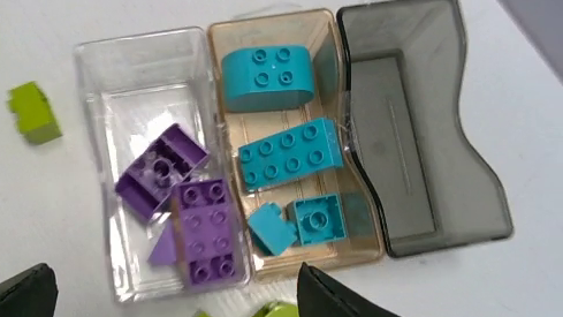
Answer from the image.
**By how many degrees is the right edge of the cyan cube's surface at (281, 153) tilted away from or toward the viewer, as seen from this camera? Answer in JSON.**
{"direction": "toward", "degrees": 25}

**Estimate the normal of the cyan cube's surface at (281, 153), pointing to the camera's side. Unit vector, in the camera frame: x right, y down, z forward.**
[-0.42, -0.08, -0.90]

